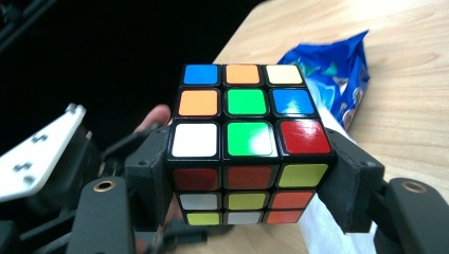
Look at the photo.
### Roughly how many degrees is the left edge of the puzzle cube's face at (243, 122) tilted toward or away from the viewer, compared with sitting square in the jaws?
0 degrees

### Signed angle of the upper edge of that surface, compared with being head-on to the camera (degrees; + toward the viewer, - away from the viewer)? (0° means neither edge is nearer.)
-42

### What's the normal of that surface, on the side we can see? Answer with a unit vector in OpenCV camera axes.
(0.01, -0.65, -0.76)

